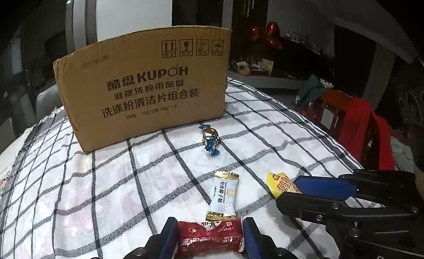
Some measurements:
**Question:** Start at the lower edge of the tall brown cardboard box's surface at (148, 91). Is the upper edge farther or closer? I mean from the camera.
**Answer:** closer

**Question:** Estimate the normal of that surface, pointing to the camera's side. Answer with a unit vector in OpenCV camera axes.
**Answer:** [0.42, 0.53, -0.74]

